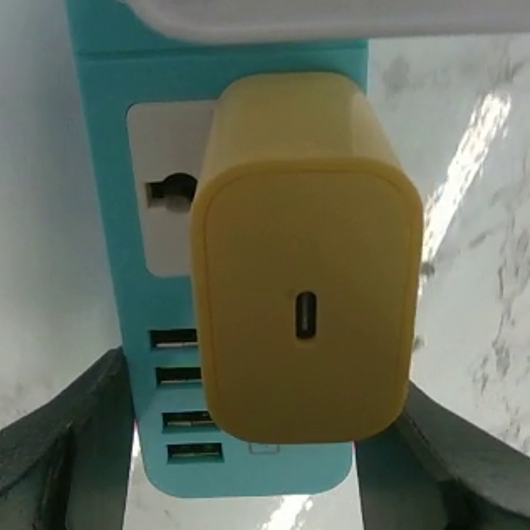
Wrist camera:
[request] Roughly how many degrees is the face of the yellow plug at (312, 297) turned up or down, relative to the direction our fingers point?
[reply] 22 deg up
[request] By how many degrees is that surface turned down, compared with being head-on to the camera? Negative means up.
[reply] 29
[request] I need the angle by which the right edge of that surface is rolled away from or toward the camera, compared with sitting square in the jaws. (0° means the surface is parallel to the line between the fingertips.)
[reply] 0 deg
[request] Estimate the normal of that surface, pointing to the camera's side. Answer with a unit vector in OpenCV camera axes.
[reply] (0.03, 0.44, -0.90)
